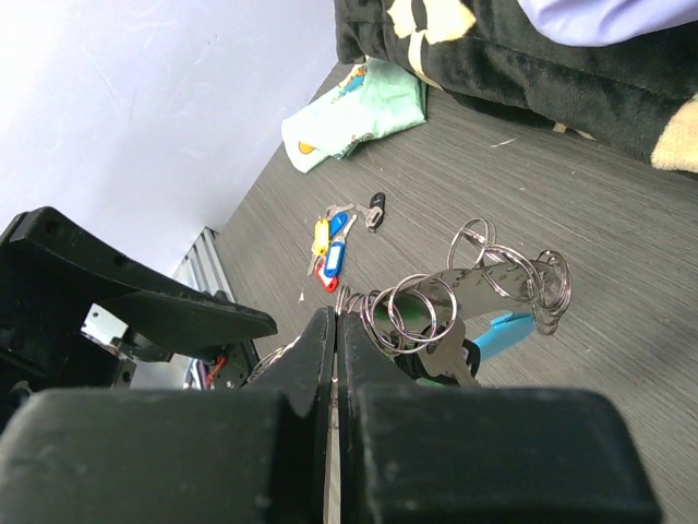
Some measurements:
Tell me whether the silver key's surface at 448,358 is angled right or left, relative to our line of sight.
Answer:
right
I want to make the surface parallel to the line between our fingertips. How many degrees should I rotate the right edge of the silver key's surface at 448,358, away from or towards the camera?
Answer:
turn it 29° towards the camera
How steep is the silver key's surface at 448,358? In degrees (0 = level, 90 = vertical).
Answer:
79°
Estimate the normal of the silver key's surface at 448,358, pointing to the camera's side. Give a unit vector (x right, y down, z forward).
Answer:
(0.49, 0.05, -0.87)
